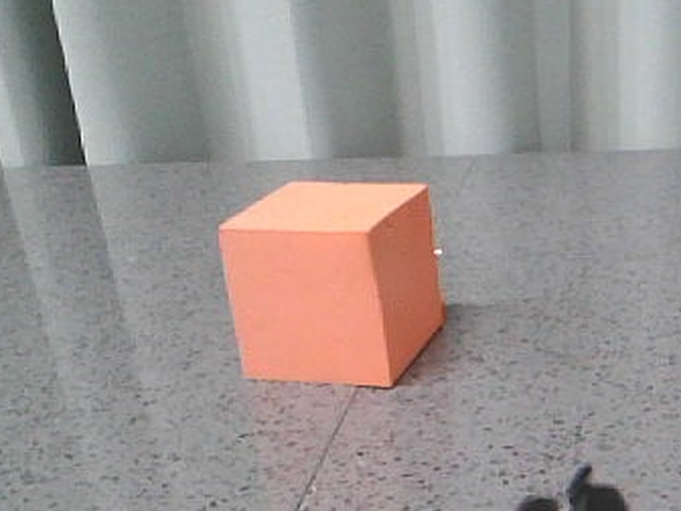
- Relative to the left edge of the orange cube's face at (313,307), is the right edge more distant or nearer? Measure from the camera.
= Nearer
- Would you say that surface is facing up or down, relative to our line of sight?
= Down
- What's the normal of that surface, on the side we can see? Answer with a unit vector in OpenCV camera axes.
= x=-0.38, y=0.34, z=-0.86
